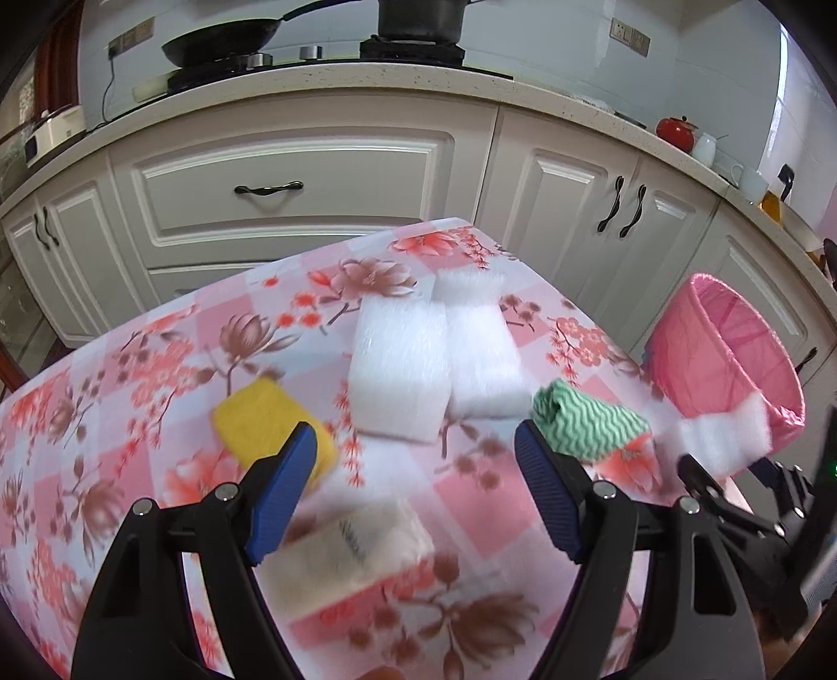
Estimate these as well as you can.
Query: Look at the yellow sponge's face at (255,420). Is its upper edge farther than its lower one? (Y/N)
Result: Y
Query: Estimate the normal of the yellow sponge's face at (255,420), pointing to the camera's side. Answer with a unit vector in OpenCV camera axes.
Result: (0.16, -0.68, -0.71)
